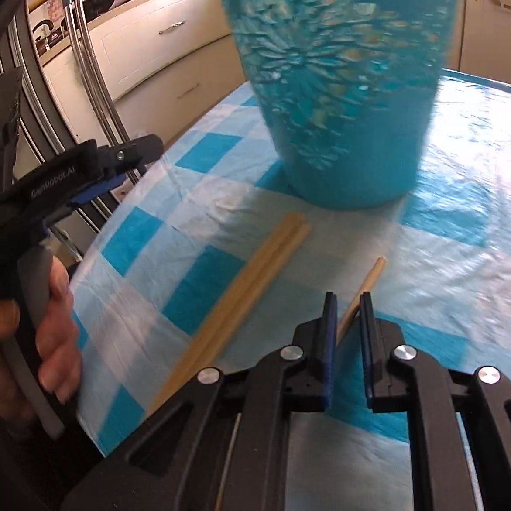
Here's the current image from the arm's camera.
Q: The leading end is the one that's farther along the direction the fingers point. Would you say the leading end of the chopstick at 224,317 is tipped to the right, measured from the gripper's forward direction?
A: Yes.
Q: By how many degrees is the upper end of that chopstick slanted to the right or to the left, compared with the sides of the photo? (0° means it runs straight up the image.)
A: 37 degrees right.
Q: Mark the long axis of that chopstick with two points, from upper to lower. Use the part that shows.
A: 305,217 and 152,418
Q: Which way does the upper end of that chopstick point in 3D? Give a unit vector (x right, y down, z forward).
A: (0.64, -0.74, 0.23)
